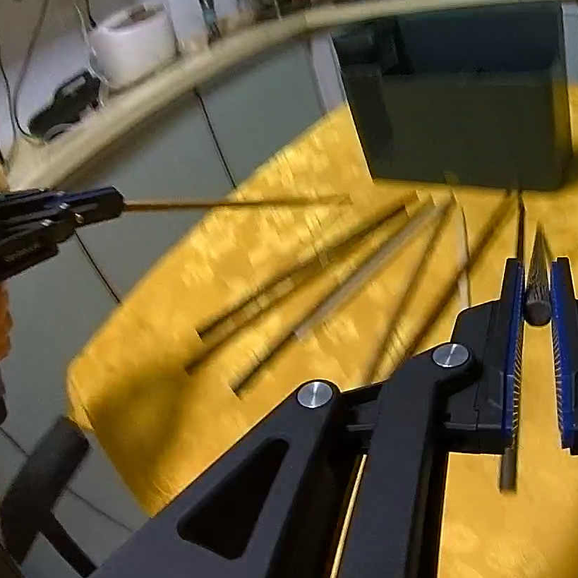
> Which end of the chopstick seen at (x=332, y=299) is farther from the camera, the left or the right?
Right
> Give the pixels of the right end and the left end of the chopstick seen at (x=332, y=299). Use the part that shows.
(x=437, y=208) and (x=232, y=390)
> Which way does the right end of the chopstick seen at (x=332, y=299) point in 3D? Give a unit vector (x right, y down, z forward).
x=0.76, y=-0.61, z=0.21
